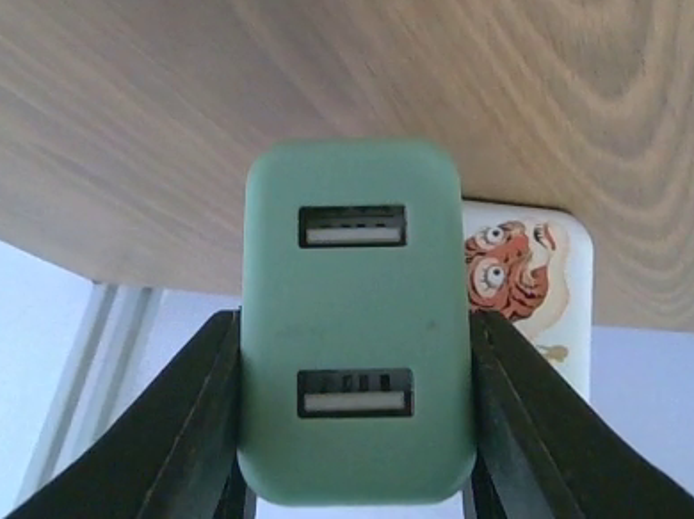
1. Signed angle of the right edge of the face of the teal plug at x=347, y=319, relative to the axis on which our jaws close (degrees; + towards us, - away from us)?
1
